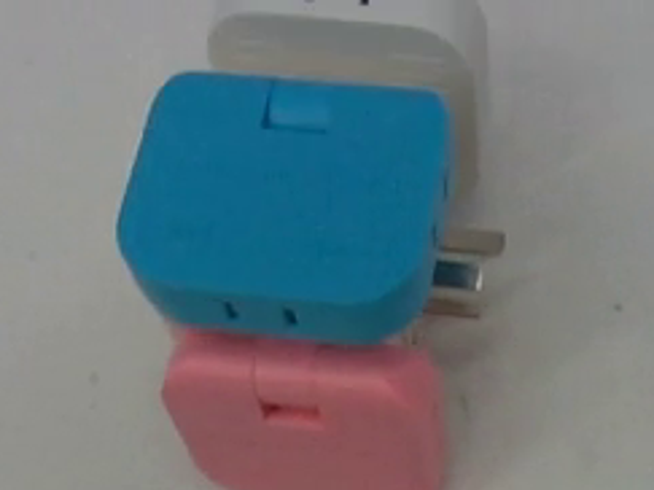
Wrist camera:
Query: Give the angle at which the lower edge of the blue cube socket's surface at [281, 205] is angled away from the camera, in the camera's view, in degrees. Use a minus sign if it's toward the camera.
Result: -29
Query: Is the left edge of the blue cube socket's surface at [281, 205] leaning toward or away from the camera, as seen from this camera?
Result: Away.
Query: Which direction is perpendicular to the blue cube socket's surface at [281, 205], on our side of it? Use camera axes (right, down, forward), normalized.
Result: [-0.14, -0.44, -0.89]
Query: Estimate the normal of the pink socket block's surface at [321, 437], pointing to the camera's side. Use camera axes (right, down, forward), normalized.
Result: [-0.19, 0.78, -0.59]
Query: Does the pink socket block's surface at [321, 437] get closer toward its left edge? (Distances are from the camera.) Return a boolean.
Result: False
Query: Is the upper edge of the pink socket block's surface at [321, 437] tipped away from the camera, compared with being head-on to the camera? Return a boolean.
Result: False
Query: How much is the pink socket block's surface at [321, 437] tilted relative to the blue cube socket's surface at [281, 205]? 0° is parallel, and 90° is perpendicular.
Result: 78°.
